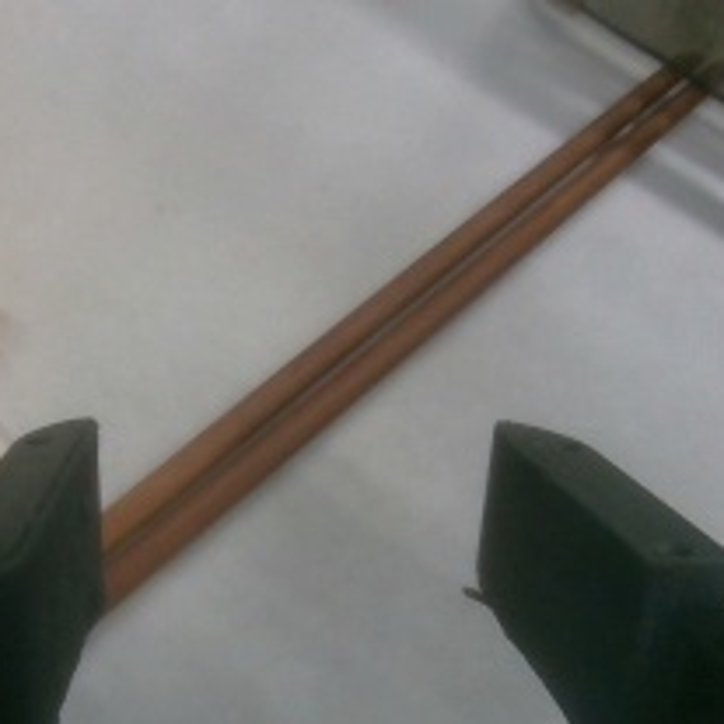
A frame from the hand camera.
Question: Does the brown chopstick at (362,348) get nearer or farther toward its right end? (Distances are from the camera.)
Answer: Farther

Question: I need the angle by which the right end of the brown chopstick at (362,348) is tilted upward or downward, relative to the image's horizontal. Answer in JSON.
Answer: {"direction": "up", "degrees": 40}

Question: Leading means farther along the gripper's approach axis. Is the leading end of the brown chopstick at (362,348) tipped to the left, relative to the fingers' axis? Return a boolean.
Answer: False

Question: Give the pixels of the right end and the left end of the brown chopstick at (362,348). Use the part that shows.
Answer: (689,75) and (89,574)

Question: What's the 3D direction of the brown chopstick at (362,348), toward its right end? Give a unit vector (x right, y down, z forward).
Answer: [0.73, -0.61, 0.31]

